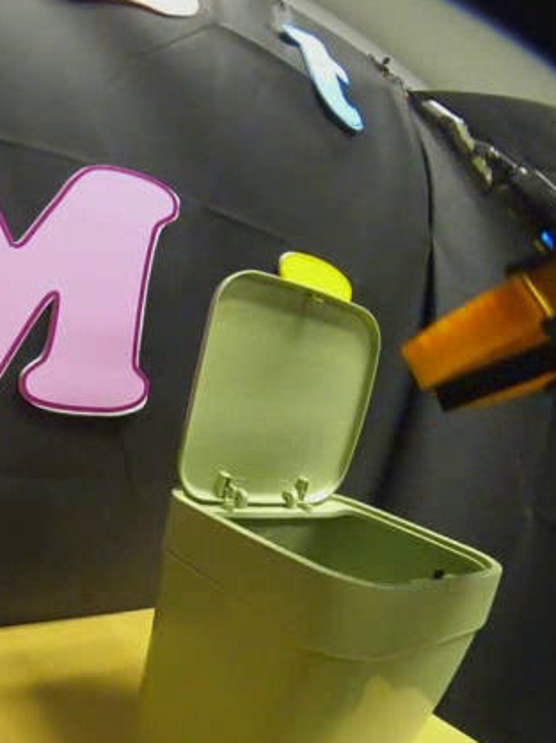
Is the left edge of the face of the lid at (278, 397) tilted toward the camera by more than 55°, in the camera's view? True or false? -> false
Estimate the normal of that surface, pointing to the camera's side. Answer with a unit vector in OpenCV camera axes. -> (0.67, 0.13, -0.73)
